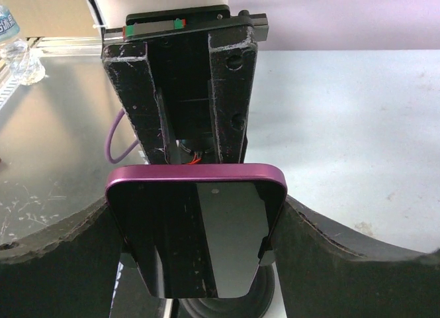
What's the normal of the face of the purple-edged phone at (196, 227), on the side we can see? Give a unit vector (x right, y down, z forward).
x=0.06, y=0.66, z=-0.75
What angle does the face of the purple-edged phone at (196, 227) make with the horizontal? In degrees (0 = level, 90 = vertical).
79 deg
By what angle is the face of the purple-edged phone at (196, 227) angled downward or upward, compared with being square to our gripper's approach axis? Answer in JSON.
{"direction": "up", "degrees": 9}
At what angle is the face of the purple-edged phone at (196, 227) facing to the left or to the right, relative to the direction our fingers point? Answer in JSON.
{"direction": "none", "degrees": 0}
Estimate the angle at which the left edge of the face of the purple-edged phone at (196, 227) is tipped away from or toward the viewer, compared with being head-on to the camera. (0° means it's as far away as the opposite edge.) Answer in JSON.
{"direction": "none", "degrees": 0}
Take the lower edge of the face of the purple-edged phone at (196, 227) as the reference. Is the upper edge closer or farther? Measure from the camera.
closer
